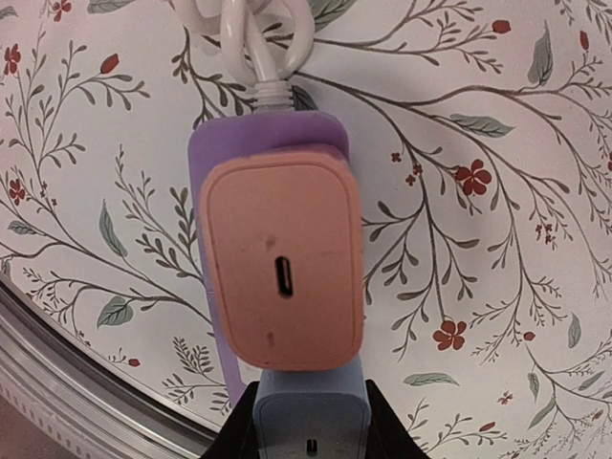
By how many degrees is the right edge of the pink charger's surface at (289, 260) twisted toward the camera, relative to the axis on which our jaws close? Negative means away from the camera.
3
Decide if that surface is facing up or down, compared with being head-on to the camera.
Down.
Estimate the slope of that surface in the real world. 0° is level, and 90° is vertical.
3°.
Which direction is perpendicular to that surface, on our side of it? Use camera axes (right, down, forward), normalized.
[-0.05, 0.22, -0.97]
